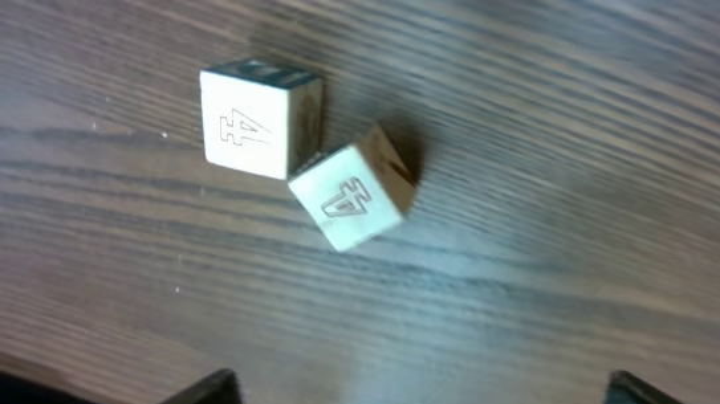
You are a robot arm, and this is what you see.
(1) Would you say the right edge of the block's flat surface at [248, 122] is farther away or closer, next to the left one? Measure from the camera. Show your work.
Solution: Normal (right, down, forward): (-0.27, 0.40, -0.88)
Result: Closer
